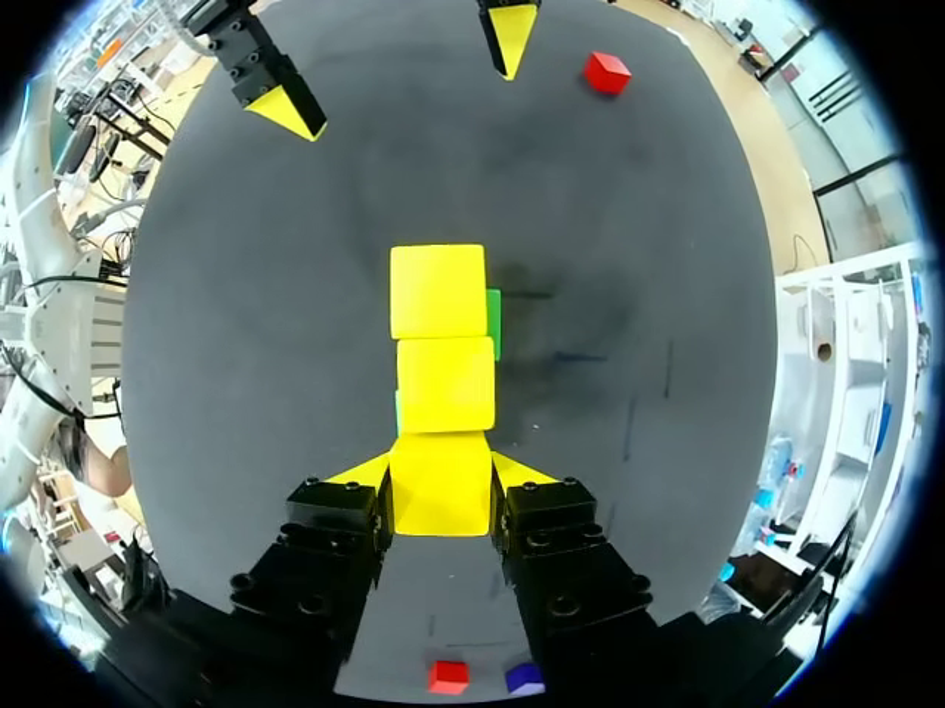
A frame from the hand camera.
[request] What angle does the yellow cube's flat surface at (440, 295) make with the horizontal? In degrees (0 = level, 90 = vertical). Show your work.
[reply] Normal (right, down, forward): x=0.07, y=-0.02, z=-1.00
Up: x=0.07, y=0.01, z=-1.00
Result: 2 degrees.
